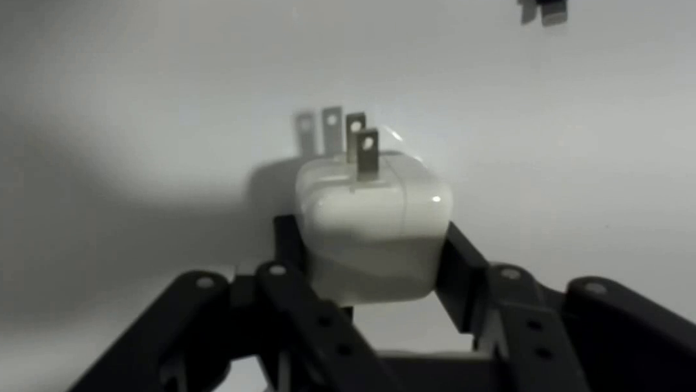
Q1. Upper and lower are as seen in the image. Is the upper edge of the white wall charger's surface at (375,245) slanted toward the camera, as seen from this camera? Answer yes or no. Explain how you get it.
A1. Normal (right, down, forward): (0.23, 0.43, -0.87)
Result: yes

